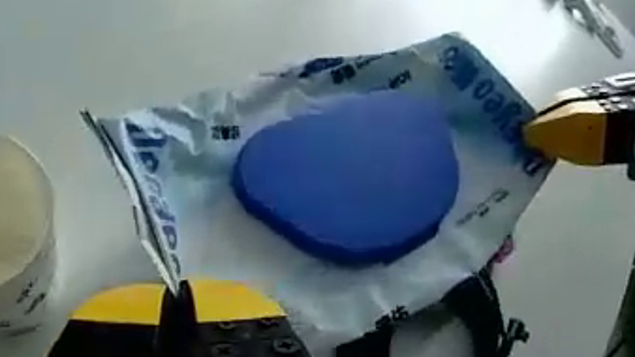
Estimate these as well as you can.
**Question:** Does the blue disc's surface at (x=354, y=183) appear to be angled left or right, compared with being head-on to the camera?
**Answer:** Right

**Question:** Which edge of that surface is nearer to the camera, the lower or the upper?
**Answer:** The lower edge

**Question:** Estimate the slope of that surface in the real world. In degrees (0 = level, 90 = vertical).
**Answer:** 6°

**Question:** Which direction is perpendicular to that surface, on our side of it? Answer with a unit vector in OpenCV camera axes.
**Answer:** [0.24, -0.55, -0.80]

